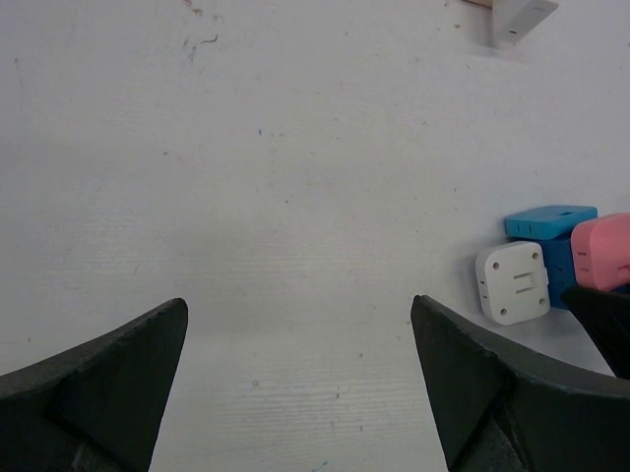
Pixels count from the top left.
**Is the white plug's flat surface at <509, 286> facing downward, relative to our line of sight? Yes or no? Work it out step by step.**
Normal (right, down, forward): (0.04, 0.13, -0.99)
Result: Yes.

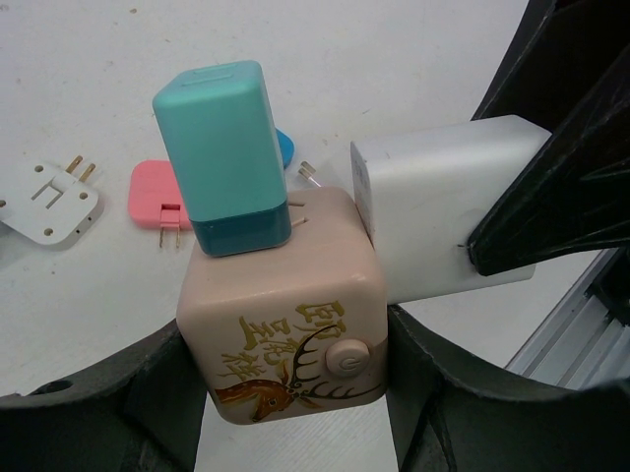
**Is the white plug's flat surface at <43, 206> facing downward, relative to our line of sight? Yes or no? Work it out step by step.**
Normal (right, down, forward): (0.22, -0.36, -0.91)
Result: No.

